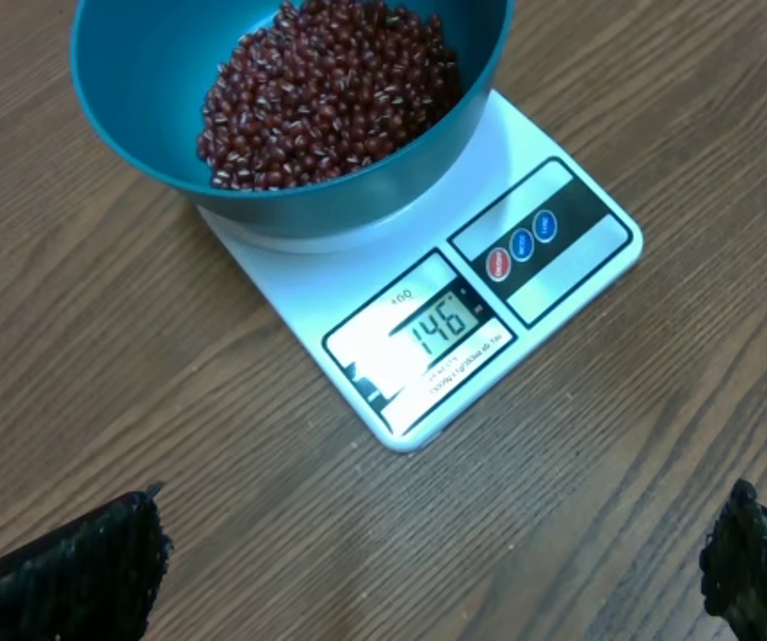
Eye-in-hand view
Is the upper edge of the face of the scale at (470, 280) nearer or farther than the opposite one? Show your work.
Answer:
Normal (right, down, forward): [-0.13, -0.27, -0.95]
Result: farther
